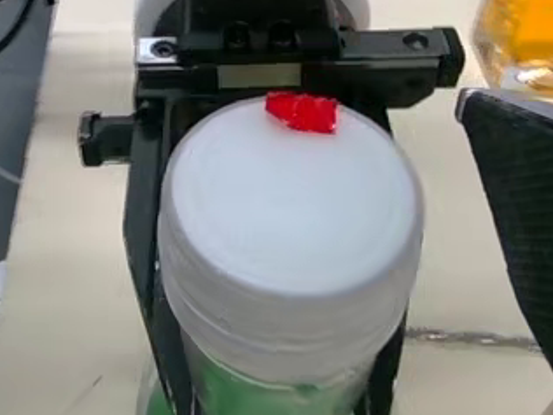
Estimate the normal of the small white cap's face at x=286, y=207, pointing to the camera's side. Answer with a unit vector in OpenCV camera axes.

(0.06, -0.50, -0.86)

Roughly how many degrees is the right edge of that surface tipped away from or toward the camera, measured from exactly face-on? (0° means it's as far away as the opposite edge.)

Away by 4°

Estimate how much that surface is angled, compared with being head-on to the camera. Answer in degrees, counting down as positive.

-30

